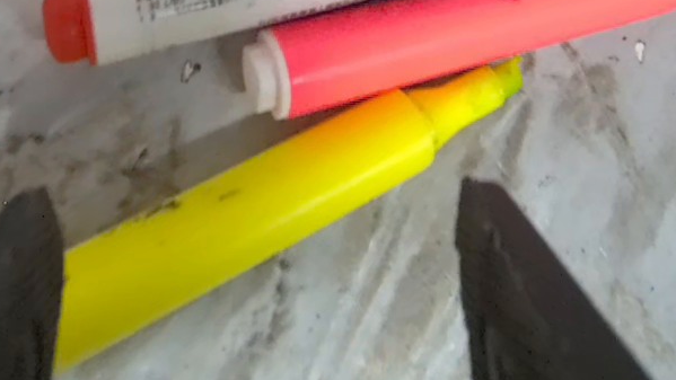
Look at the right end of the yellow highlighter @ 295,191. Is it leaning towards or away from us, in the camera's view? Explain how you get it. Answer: Ends: right 521,67; left 46,327
Axis, left to right (right, down, forward): (0.87, -0.42, 0.24)
Result: away
